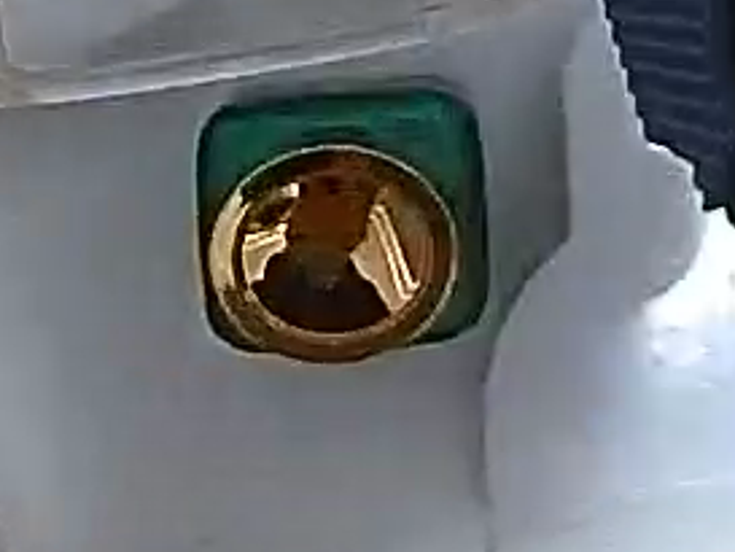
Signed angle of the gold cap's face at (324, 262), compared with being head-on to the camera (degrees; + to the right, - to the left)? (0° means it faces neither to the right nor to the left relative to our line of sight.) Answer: -3
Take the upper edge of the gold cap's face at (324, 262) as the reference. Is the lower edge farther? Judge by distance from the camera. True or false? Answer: True
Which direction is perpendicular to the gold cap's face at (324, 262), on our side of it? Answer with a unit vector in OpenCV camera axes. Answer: x=-0.03, y=0.29, z=-0.96
